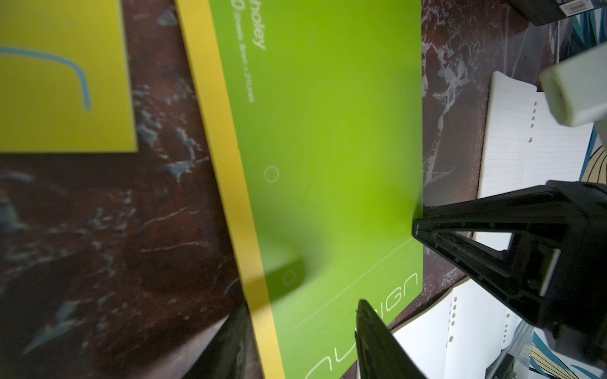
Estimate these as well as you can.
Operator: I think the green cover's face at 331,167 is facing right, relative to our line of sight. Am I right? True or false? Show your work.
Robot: Normal (right, down, forward): (0.55, 0.13, -0.82)
Result: True
